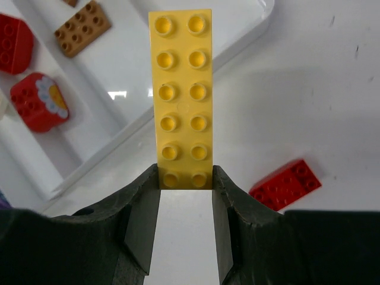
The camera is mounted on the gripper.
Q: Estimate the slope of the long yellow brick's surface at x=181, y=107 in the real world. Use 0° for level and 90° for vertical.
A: 10°
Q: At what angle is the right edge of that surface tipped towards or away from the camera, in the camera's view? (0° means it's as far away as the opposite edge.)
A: towards by 7°
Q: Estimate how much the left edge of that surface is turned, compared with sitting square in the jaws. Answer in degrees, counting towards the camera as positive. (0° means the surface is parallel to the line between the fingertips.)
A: -4
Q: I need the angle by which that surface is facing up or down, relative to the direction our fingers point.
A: up by 36°
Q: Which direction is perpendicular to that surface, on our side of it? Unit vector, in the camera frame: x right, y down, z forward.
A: x=-0.09, y=0.25, z=-0.96
